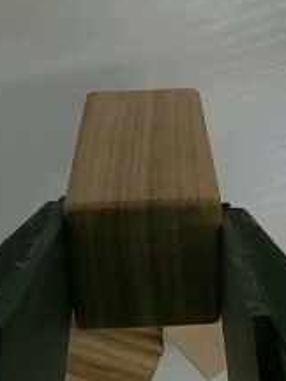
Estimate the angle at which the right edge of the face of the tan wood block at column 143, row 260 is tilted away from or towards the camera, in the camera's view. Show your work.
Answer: Normal (right, down, forward): (-0.01, 0.48, -0.88)
Result: 0°
